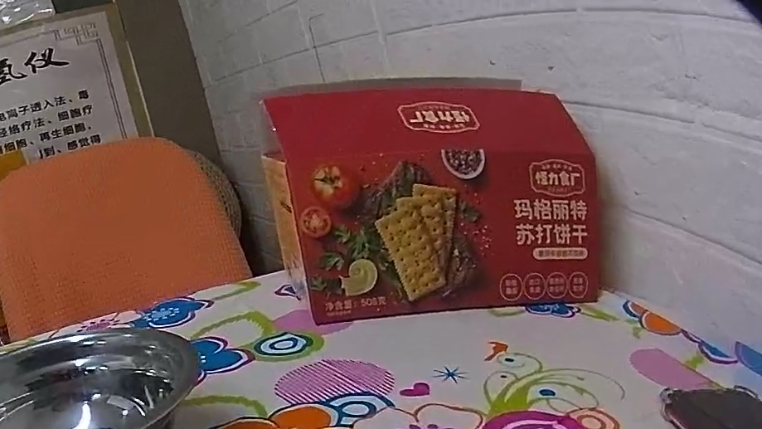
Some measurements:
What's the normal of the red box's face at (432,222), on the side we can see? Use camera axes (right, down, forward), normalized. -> (0.27, 0.12, -0.96)
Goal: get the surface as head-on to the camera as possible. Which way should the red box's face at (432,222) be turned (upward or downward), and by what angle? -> Turn it 8° up.
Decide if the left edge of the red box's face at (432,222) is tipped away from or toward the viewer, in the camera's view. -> Toward.
